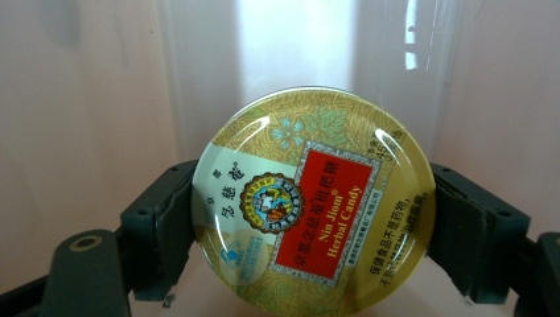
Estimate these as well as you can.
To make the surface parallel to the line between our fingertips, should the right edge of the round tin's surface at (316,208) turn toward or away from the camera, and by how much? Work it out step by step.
Normal (right, down, forward): x=-0.04, y=0.16, z=-0.99
Line between the fingertips: x=1.00, y=0.01, z=0.01
Result: Turn it 3 degrees away from the camera
